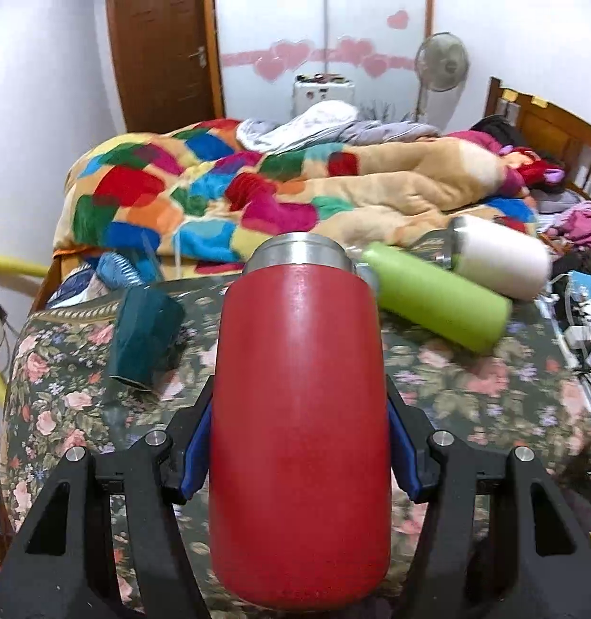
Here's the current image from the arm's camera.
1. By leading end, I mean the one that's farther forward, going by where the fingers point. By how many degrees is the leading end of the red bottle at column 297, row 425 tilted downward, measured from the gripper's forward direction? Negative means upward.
-49
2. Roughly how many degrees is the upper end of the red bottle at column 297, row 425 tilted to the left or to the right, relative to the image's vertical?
2 deg right
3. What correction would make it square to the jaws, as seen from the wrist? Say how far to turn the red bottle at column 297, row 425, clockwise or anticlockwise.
turn it 2 deg anticlockwise
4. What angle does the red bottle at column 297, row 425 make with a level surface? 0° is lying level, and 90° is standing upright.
11 deg
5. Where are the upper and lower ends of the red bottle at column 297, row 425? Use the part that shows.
column 303, row 233 and column 291, row 610
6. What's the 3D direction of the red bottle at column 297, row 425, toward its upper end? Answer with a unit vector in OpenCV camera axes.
x=0.04, y=-0.90, z=0.43
